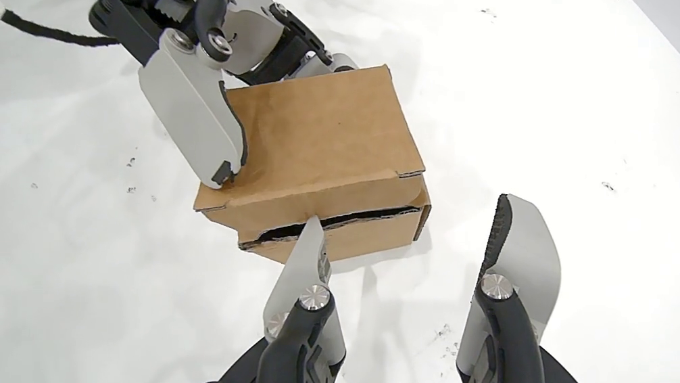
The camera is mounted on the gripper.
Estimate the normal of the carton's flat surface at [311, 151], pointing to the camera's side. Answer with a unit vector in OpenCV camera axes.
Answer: x=-0.23, y=-0.49, z=-0.84
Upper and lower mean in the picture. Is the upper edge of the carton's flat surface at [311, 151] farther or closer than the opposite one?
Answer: Farther
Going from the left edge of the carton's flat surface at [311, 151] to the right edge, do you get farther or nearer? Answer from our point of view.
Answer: Nearer
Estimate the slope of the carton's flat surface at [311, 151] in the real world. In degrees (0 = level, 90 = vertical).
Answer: 15°
